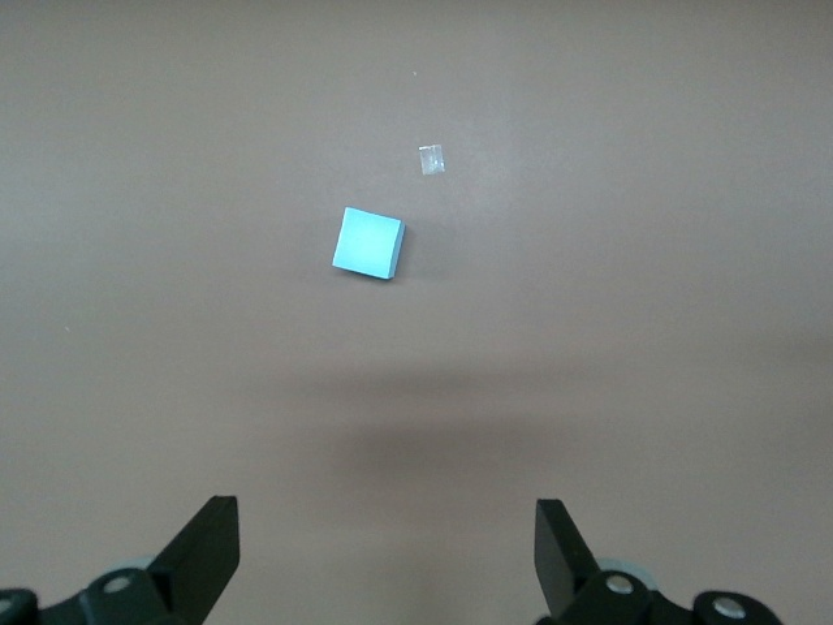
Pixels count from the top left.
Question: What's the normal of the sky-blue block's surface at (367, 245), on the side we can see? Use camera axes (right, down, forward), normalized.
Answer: (-0.05, 0.08, -1.00)

